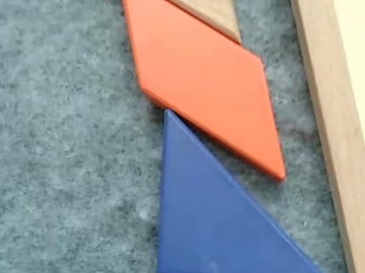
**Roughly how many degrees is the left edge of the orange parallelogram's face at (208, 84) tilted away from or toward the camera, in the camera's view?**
away by 4°

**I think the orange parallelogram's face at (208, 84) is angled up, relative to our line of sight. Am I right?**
yep

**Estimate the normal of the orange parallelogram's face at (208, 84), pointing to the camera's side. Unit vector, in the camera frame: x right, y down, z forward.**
(-0.13, -0.26, -0.96)

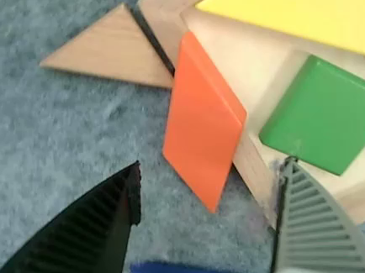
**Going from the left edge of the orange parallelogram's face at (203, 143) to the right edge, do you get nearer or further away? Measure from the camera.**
nearer

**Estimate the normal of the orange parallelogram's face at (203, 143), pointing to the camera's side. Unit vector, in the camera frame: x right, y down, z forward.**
(-0.37, 0.56, -0.74)

